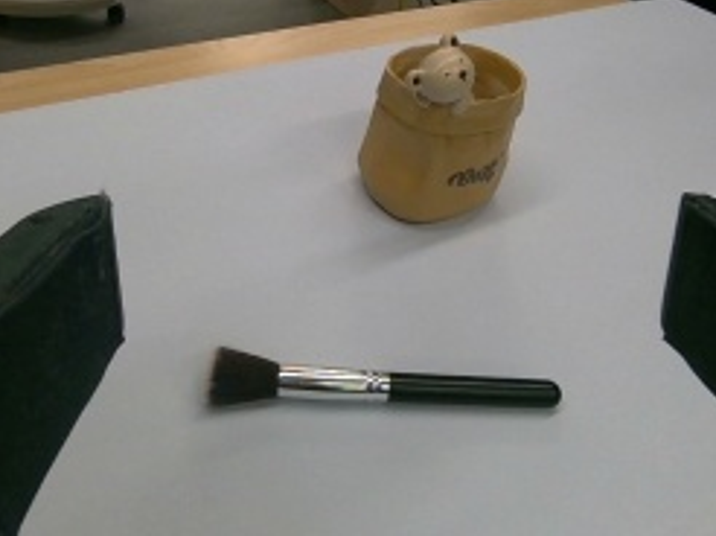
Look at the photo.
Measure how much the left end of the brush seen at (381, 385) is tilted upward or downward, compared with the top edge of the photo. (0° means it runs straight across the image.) Up by 3 deg.
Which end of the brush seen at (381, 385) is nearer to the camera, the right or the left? Left.
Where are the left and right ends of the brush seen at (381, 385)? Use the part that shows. (211, 376) and (560, 394)
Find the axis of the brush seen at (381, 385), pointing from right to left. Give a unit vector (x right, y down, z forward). x=-0.99, y=-0.06, z=-0.10
